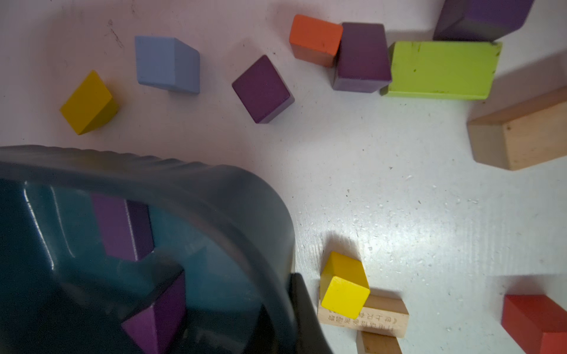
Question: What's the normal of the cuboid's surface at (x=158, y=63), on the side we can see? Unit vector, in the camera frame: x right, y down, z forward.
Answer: x=-0.14, y=0.26, z=-0.95

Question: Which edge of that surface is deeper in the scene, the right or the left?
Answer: left

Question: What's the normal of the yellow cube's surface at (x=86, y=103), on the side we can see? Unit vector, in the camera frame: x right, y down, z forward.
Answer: x=-0.14, y=0.27, z=-0.95

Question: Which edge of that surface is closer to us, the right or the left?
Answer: right

